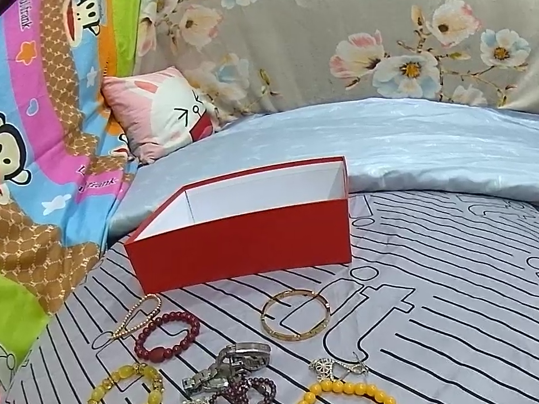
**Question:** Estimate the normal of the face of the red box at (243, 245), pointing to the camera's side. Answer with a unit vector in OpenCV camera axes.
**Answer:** [-0.14, 0.36, -0.92]

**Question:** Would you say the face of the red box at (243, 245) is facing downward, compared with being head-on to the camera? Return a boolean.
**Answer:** true

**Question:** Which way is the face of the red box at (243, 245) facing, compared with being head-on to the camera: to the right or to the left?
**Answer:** left

